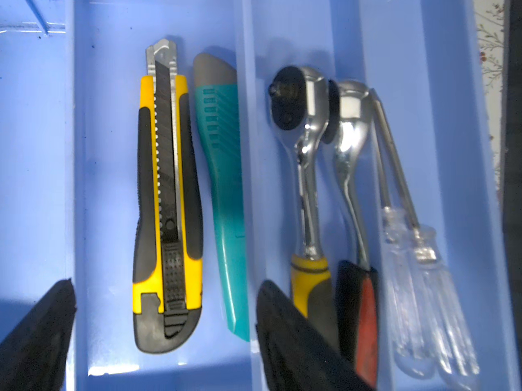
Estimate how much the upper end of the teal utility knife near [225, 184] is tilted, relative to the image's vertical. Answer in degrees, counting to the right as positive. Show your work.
Ends: upper [212, 51]; lower [240, 340]
Result: -6

